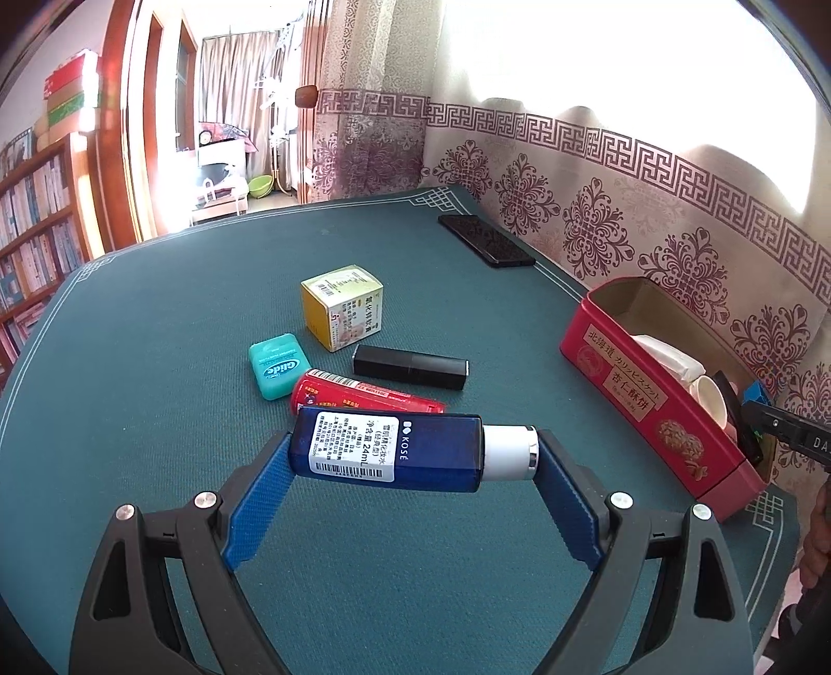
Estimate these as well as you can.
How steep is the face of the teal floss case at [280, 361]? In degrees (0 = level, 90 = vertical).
1 deg.

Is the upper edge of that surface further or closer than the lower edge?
Further.

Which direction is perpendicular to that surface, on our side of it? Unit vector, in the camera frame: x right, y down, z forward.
[0.13, -0.75, -0.65]

